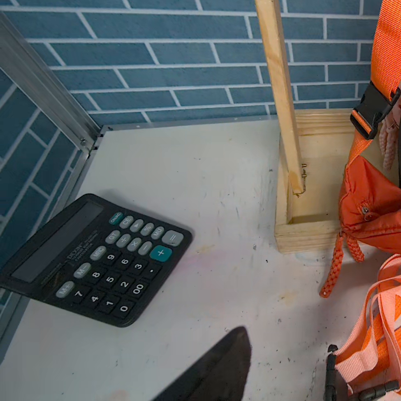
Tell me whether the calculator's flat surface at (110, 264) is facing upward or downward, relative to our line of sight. up
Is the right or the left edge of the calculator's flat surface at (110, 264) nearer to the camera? right
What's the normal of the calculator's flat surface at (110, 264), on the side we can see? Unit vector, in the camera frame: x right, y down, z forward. (-0.23, -0.54, -0.81)
